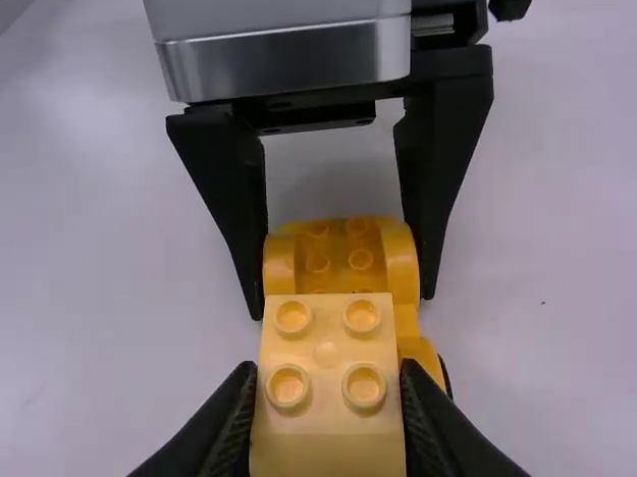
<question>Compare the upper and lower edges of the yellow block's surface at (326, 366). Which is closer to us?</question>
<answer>The lower edge.</answer>
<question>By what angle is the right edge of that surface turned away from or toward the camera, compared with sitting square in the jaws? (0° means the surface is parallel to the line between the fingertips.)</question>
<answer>2° toward the camera.</answer>
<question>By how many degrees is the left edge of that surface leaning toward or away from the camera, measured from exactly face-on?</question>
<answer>3° away from the camera.</answer>
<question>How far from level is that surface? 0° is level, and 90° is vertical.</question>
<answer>1°.</answer>
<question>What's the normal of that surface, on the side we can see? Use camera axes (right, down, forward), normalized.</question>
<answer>x=-0.06, y=-0.58, z=-0.81</answer>
